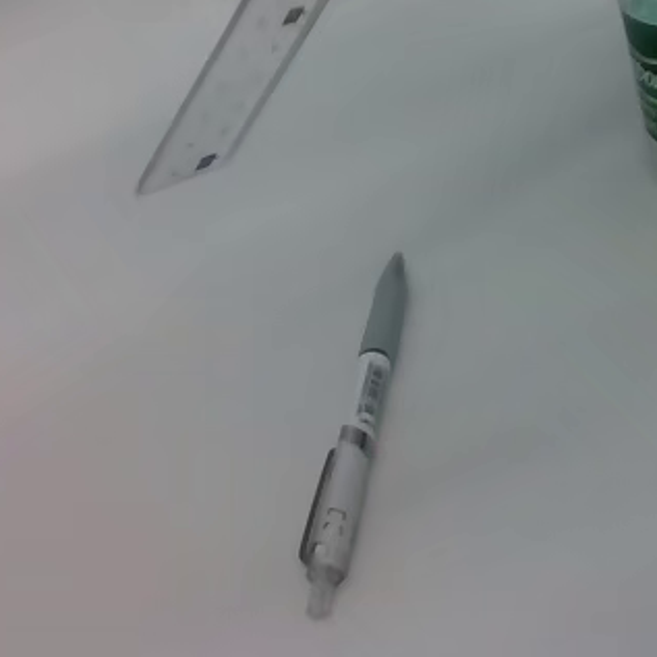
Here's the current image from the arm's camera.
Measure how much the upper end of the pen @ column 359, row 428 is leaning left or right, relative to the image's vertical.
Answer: right by 14 degrees
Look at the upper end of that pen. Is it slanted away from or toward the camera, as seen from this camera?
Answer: away
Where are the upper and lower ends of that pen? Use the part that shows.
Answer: column 402, row 254 and column 312, row 617
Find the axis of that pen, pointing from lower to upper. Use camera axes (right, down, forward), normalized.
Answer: (0.19, -0.69, 0.70)
